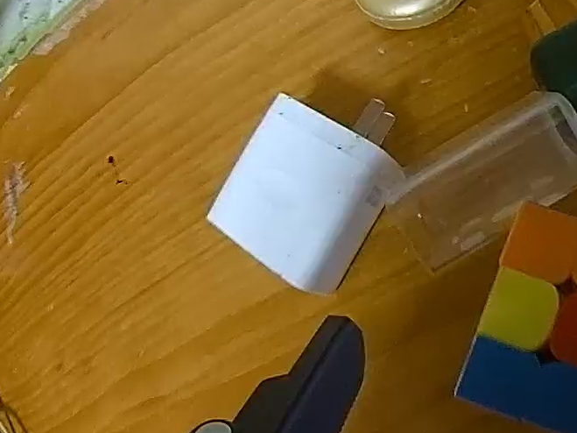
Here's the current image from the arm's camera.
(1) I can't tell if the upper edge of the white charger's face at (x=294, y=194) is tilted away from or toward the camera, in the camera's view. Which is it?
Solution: away from the camera
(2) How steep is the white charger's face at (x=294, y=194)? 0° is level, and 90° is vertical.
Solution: 1 deg
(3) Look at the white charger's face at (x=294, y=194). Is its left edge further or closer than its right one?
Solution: further
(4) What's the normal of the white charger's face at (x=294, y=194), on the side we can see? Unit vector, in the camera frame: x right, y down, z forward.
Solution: (-0.48, -0.21, -0.85)
